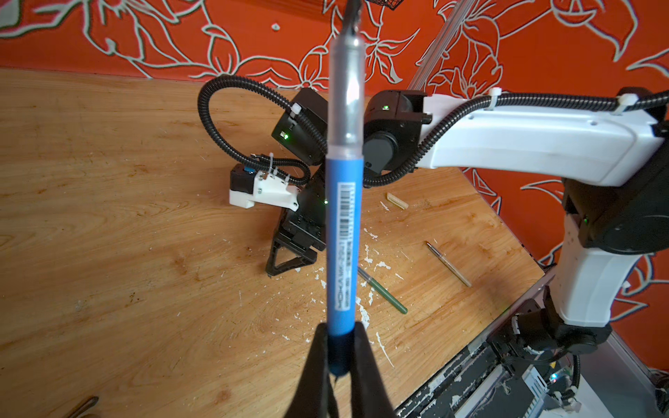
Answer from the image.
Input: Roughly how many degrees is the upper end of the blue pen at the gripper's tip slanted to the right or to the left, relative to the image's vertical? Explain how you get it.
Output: Ends: upper (348,0); lower (341,376)
Result: Right by 1°.
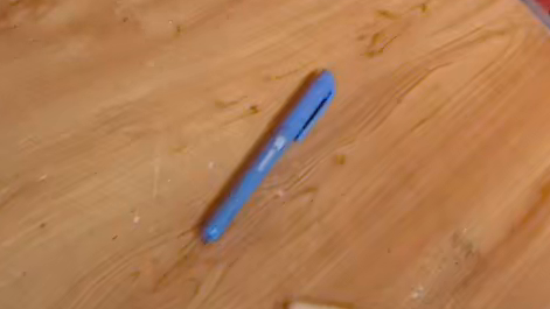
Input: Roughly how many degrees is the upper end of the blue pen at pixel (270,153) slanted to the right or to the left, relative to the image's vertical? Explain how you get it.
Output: Ends: upper (333,75); lower (201,240)
Result: Right by 39°.
